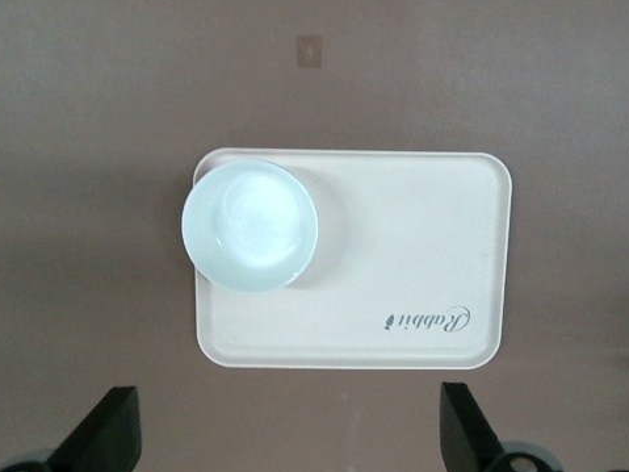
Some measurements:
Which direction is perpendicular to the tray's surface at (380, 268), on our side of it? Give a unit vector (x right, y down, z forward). x=-0.02, y=0.21, z=-0.98
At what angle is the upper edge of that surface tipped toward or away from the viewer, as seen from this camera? 16° toward the viewer
